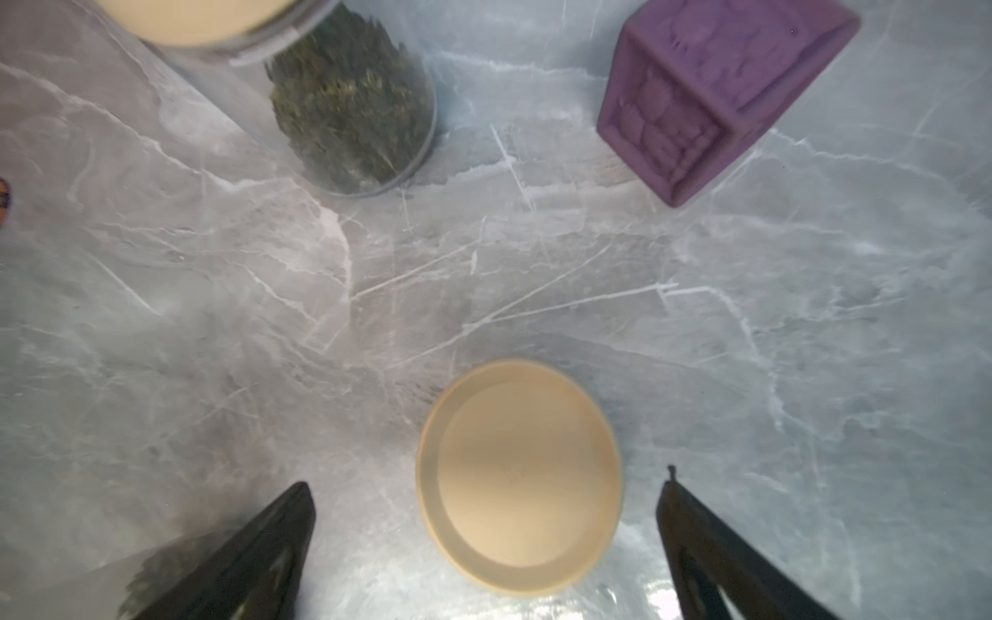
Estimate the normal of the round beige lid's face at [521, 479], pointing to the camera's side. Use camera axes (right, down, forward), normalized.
x=-0.11, y=-0.15, z=-0.98

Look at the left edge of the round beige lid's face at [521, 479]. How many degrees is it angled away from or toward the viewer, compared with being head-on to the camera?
2° away from the viewer

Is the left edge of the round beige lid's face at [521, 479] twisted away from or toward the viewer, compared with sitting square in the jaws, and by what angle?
8° away from the viewer

